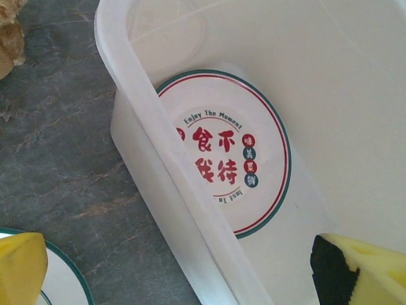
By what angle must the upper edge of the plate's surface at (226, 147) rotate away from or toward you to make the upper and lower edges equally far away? Turn it toward me by 12°.
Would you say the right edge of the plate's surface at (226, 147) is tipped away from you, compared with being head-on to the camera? Yes.
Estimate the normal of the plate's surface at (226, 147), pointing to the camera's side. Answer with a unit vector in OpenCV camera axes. x=0.38, y=-0.17, z=-0.91
